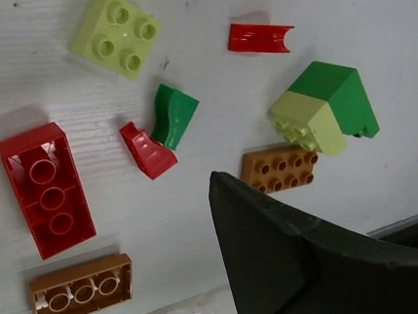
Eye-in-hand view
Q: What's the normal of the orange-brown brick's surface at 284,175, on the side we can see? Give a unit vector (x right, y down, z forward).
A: (0.58, 0.33, -0.74)
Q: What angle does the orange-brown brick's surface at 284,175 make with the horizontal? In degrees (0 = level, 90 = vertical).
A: 3 deg
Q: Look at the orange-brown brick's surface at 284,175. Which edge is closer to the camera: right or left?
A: left
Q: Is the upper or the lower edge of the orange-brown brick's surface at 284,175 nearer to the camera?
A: upper
